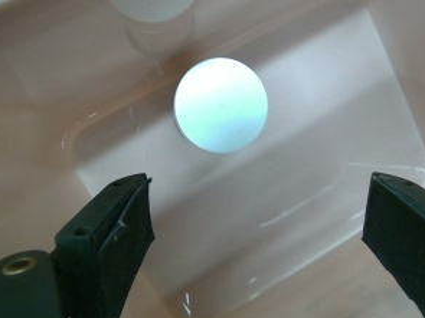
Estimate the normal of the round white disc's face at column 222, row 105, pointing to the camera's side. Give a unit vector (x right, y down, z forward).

[0.13, 0.03, -0.99]

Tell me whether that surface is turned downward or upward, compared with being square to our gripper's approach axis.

Up.

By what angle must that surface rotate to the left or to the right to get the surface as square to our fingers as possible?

Turn it 11° left.

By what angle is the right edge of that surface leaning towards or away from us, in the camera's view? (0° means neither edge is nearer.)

10° away.

